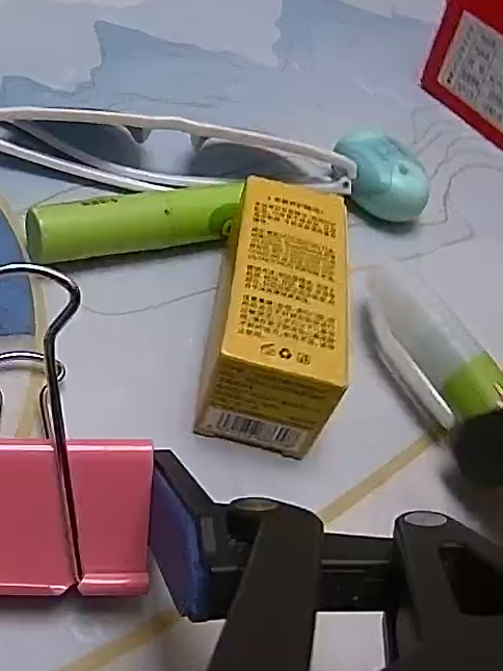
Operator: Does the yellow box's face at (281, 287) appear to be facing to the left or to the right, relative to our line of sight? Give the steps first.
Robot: Normal (right, down, forward): [0.28, -0.64, -0.71]
Result: To the right
